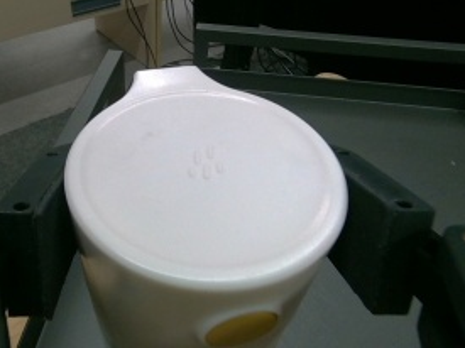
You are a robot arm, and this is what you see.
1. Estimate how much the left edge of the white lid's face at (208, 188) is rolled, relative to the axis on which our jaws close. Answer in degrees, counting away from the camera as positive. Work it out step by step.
Normal (right, down, forward): (0.15, -0.66, -0.73)
Line between the fingertips: (0.98, -0.01, 0.20)
Result: 0
